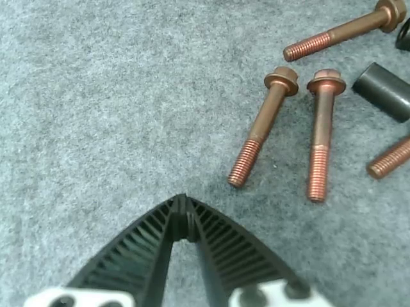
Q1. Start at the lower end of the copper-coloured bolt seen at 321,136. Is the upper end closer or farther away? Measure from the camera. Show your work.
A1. Ends: upper 328,69; lower 315,201
Axis, lower to upper (right, down, forward): (0.18, -0.95, 0.25)
Result: Farther away.

